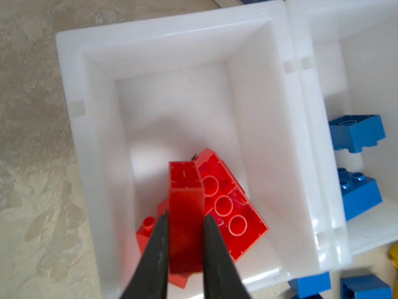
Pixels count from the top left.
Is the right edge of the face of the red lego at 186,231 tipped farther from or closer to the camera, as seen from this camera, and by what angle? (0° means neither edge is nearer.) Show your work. Normal (right, down, forward): [0.10, 0.13, -0.99]
Result: Farther from the camera by 2 deg
